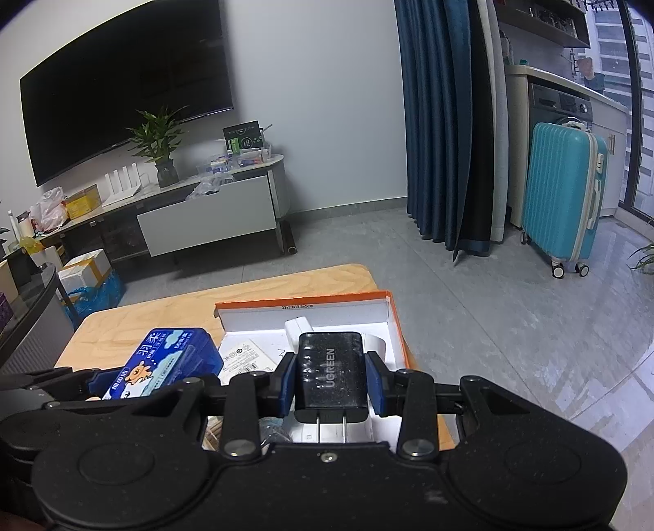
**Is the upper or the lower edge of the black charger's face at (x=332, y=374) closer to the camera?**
lower

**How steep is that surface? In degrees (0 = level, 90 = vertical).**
8°

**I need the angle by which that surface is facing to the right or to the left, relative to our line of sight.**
2° right

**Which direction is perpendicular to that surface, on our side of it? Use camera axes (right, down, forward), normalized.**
[0.01, -0.83, -0.56]

